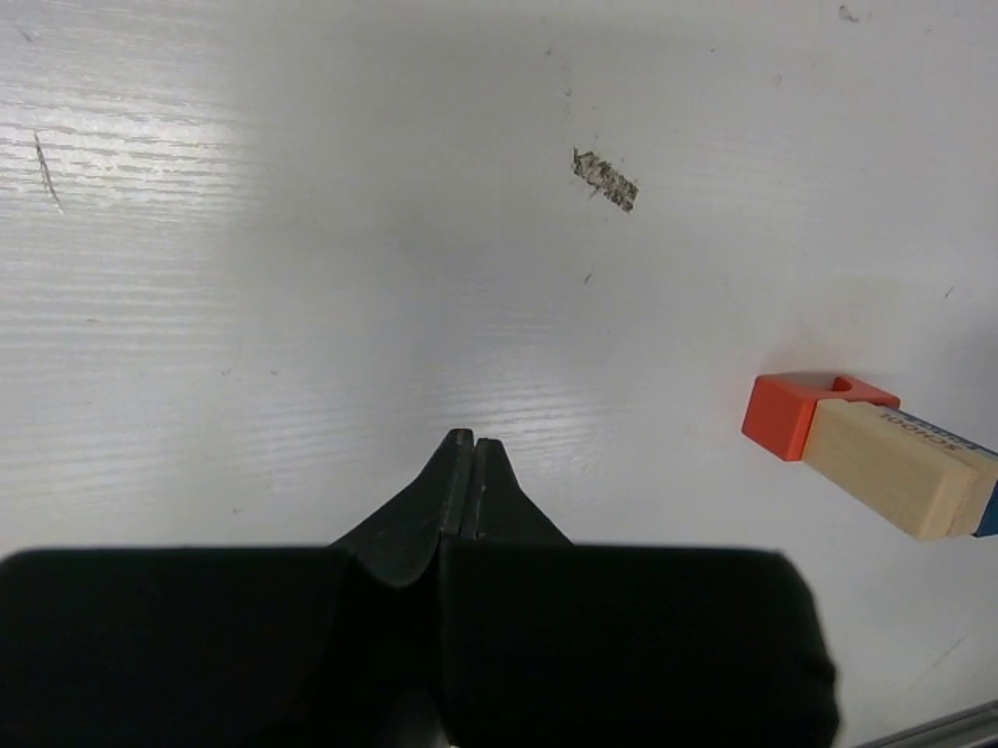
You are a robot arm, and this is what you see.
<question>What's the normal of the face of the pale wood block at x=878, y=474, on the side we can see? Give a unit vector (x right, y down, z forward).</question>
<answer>(-0.94, -0.02, -0.35)</answer>
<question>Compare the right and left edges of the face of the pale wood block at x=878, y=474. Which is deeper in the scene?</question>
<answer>the left edge</answer>
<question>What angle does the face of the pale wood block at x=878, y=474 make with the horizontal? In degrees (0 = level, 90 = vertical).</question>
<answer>90°</answer>
